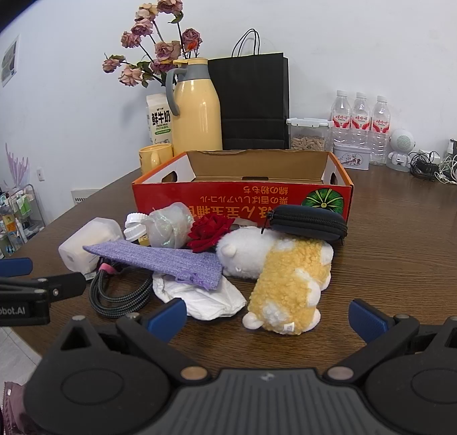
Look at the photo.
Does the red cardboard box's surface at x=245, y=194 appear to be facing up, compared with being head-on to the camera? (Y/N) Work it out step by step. Normal (right, down, forward): x=-0.20, y=0.48, z=-0.85
Result: N
